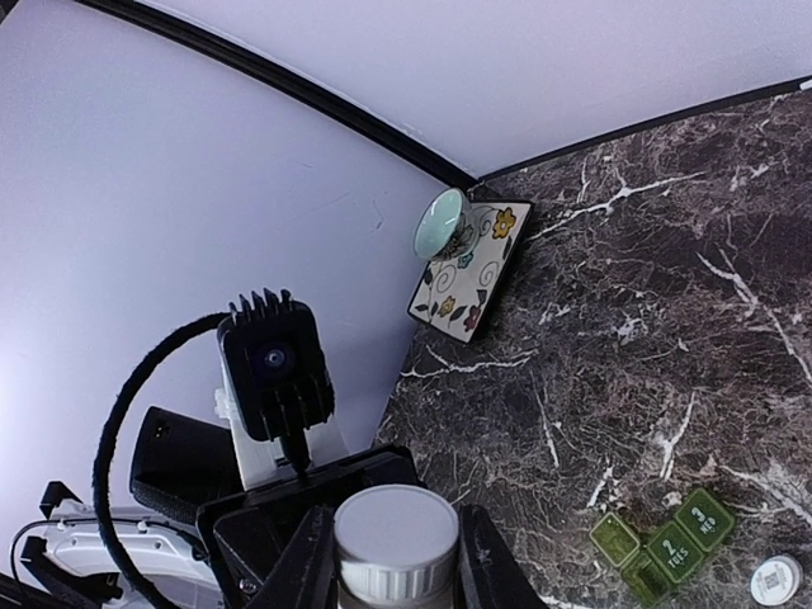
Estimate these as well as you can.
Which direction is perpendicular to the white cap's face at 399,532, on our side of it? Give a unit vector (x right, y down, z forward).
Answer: [0.00, -0.97, -0.26]
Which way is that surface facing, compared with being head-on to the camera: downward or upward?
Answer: upward
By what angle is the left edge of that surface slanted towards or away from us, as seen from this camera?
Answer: 0 degrees
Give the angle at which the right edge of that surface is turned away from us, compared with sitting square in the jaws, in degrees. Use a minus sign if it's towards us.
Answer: 0
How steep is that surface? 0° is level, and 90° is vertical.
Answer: 61 degrees
